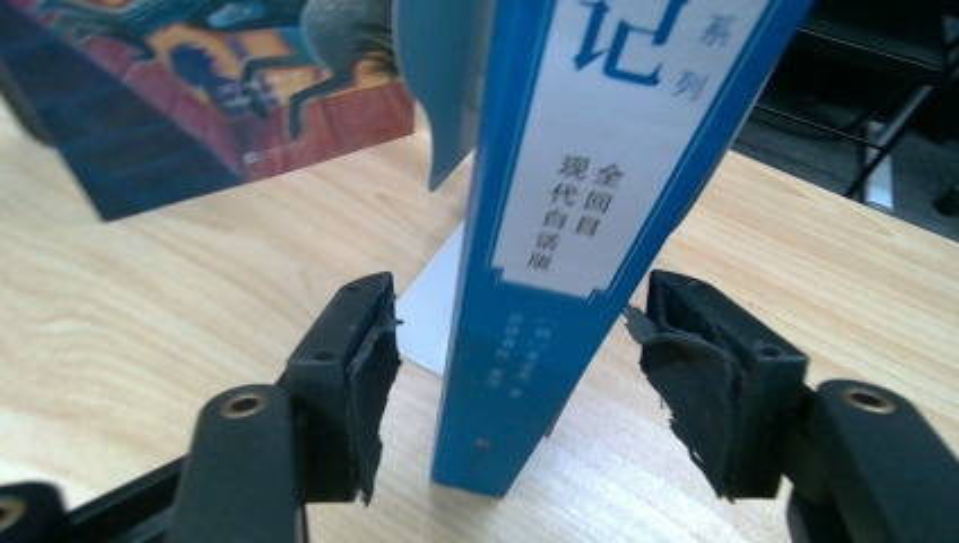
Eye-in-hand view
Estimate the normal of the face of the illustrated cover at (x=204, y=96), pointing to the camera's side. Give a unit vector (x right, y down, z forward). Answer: x=0.56, y=0.64, z=-0.52
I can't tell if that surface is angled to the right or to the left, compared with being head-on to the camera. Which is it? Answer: Right
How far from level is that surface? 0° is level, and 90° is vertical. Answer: 85 deg
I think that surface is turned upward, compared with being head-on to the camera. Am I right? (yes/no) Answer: No
